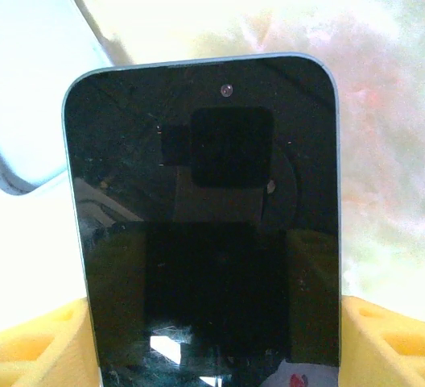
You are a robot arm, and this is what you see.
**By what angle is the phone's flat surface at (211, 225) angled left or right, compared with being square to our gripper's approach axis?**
0 deg

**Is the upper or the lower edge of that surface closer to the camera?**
Upper

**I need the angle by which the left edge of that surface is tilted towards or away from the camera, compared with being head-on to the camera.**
0 deg

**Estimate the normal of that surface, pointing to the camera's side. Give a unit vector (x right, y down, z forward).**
x=0.00, y=0.11, z=-0.99

